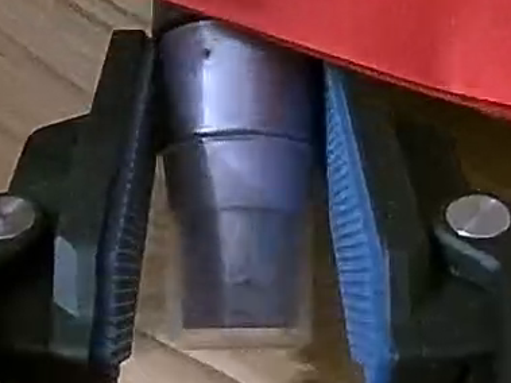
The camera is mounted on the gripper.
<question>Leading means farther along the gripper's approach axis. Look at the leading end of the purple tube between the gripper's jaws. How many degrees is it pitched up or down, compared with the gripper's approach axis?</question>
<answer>up by 49°</answer>
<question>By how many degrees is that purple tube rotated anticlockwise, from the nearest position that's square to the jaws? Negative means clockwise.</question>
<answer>1</answer>
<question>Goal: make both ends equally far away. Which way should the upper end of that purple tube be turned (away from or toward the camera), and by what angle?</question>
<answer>turn it toward the camera by 4°</answer>
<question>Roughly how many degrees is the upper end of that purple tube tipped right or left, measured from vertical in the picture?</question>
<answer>left by 1°</answer>
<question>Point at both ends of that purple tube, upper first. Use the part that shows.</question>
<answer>(235, 18) and (241, 337)</answer>
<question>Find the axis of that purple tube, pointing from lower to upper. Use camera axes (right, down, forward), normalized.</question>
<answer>x=-0.02, y=-1.00, z=0.06</answer>
